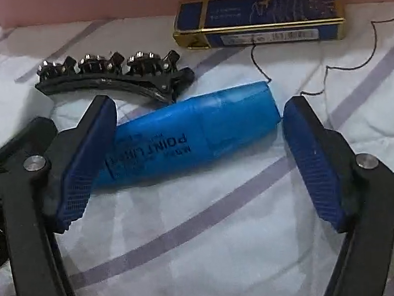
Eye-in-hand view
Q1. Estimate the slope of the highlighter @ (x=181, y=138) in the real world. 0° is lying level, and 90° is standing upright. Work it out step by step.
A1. Ends: right (x=273, y=96); left (x=87, y=172)
Axis, left to right (right, down, forward): (0.90, -0.38, -0.23)
Up: (-0.31, -0.23, -0.92)
Result: 1 degree

